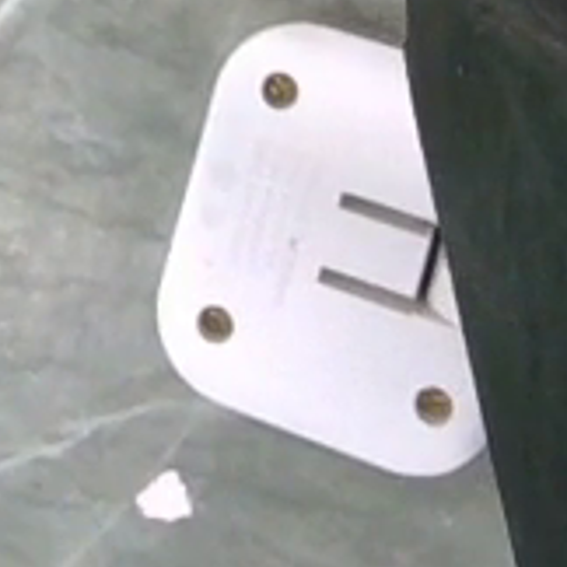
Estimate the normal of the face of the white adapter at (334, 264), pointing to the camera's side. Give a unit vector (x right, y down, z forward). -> [-0.12, 0.25, -0.96]
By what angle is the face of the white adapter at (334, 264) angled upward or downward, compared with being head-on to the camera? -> 14 degrees down
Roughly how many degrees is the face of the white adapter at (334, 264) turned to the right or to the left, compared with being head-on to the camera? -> 5 degrees left
